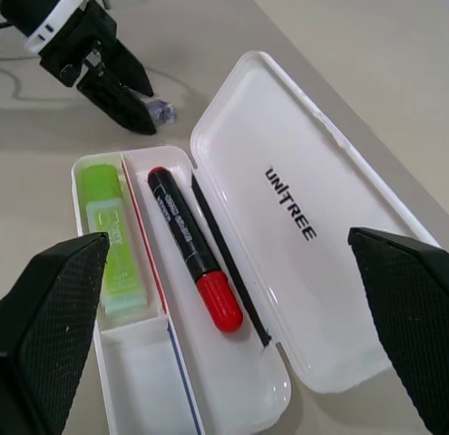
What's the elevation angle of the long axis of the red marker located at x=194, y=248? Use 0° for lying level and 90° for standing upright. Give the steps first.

Ends: upper x=155, y=168; lower x=234, y=331
Axis, lower to upper (right, down, forward): (-0.43, -0.74, 0.51)
Up: (0.14, -0.64, -0.75)
Result: 2 degrees.

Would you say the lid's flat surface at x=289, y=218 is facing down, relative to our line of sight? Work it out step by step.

Normal (right, down, forward): (-0.76, -0.14, -0.64)
Result: No.

